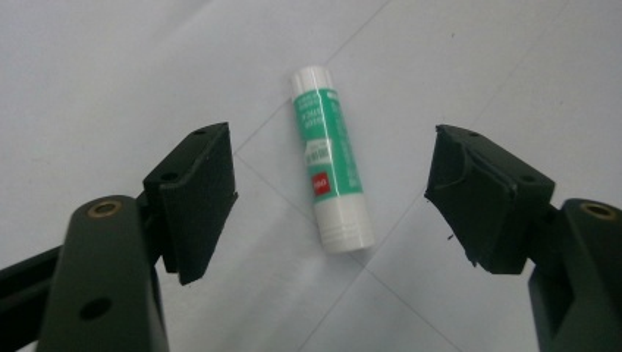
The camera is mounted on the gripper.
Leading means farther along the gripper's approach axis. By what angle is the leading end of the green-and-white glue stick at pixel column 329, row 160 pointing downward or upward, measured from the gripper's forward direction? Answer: 60 degrees up
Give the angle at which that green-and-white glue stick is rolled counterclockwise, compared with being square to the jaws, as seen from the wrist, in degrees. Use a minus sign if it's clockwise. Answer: 14
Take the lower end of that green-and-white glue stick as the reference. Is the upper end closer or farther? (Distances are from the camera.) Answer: farther
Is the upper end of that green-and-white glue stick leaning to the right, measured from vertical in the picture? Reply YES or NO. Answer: NO
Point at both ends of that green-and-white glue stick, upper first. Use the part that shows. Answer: column 307, row 67 and column 350, row 251
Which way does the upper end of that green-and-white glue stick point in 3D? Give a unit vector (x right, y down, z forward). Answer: (-0.21, -0.95, 0.22)
